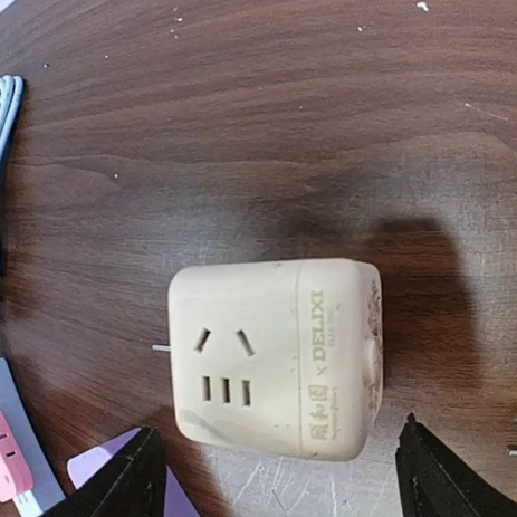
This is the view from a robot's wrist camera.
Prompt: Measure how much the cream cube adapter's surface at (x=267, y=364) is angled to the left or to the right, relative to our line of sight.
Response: left by 24°

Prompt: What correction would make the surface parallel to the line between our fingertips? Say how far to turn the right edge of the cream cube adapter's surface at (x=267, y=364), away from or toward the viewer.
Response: turn it away from the viewer by 22°

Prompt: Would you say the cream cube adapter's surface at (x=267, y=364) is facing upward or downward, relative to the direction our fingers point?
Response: up

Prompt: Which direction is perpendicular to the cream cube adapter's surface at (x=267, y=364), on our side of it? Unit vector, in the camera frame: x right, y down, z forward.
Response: [-0.42, -0.05, -0.90]

